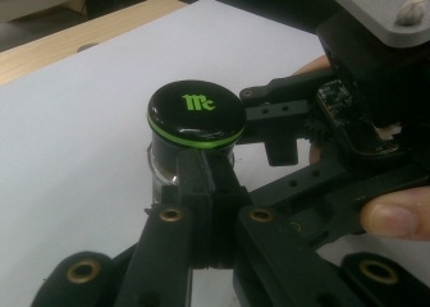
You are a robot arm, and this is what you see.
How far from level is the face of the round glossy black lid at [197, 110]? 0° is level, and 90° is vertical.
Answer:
3 degrees
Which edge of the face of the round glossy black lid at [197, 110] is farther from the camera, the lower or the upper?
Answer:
upper
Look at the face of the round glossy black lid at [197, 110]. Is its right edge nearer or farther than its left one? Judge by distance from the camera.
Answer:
farther
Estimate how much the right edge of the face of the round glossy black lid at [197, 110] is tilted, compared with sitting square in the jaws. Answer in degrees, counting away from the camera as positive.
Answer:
6
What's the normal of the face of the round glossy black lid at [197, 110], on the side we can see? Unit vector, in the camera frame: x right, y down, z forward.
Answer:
x=0.21, y=-0.63, z=-0.75
